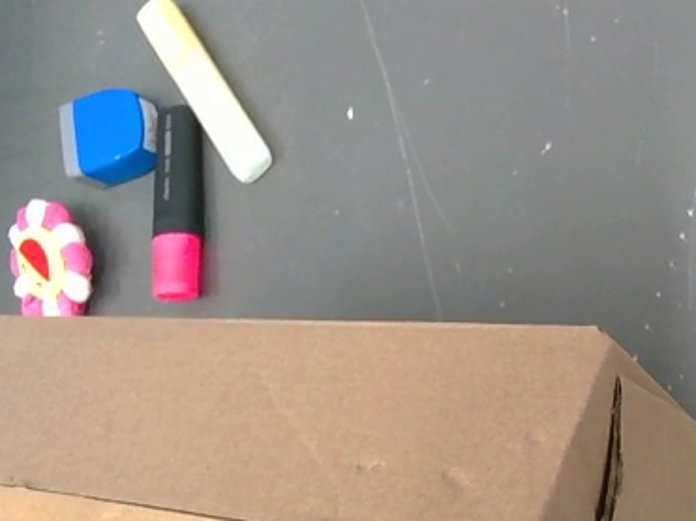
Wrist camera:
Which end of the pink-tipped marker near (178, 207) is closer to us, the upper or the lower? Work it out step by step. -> Ends: lower (176, 302); upper (181, 105)
Axis, upper to lower (right, down, forward): (-0.04, 0.94, -0.33)
Result: lower
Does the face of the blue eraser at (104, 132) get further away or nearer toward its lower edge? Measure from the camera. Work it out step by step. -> Normal (right, down, forward): (-0.51, -0.24, -0.83)
Result: nearer
